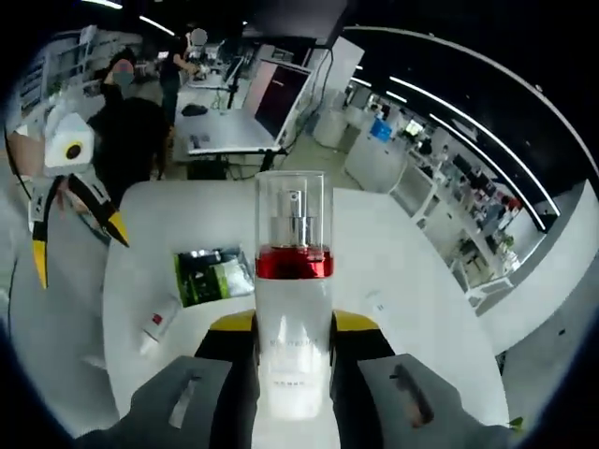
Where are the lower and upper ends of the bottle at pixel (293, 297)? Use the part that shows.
(295, 419) and (292, 171)
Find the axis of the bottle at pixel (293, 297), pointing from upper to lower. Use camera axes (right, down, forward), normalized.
(0.01, 1.00, -0.02)
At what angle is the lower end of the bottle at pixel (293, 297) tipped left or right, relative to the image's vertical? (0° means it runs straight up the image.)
1 deg right.
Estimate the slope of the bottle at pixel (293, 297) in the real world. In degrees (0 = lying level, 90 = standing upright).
42 deg.
